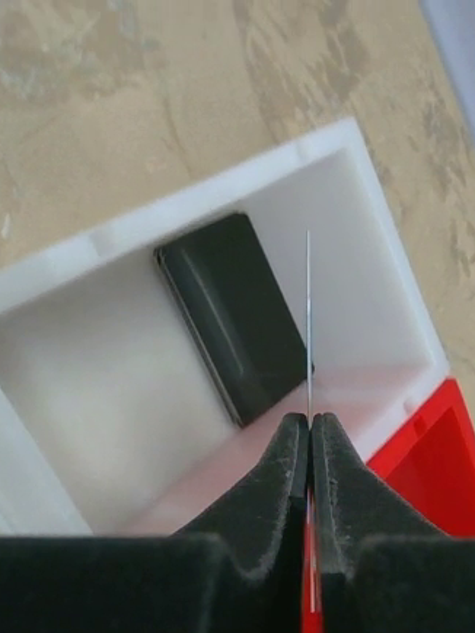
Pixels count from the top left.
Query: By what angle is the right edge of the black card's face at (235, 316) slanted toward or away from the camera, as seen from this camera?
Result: Away by 35 deg.
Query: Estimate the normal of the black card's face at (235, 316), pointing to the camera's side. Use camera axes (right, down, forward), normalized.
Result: x=0.57, y=-0.11, z=-0.81
